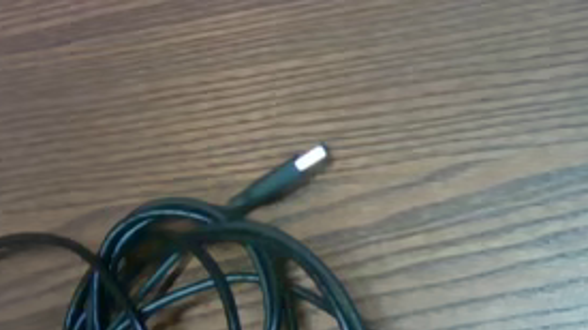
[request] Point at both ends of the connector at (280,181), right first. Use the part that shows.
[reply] (329,151) and (230,211)
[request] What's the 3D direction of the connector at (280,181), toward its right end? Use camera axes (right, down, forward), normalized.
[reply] (0.84, -0.51, -0.20)
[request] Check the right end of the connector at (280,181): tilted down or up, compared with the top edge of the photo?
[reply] up
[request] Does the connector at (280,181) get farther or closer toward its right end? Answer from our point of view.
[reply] closer
